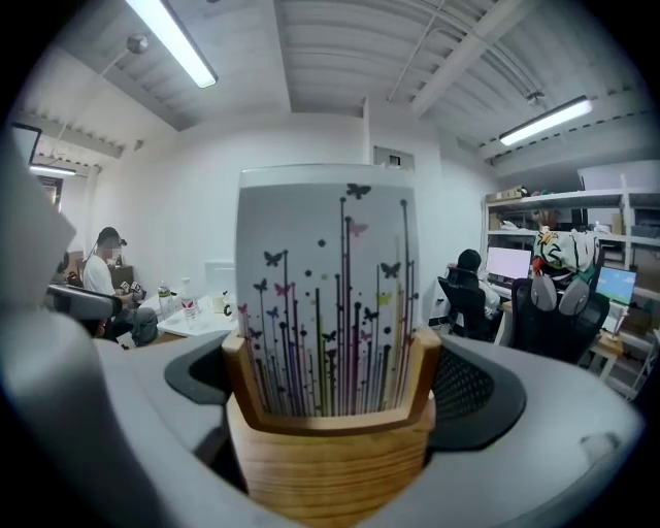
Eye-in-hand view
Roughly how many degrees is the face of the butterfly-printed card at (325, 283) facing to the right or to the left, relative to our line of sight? to the right by 1°
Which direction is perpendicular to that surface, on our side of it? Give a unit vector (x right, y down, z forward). [0.04, -0.01, -1.00]
